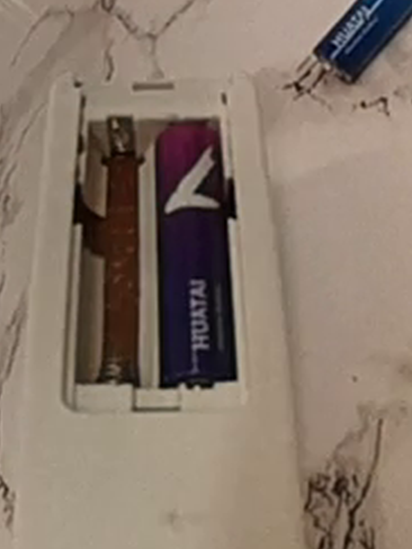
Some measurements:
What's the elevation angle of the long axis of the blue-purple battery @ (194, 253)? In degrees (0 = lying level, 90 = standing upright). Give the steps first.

Ends: upper (191, 122); lower (197, 385)
Axis, lower to upper (right, down, forward): (-0.03, -0.89, 0.46)
Up: (-0.57, -0.37, -0.73)
Result: 0 degrees

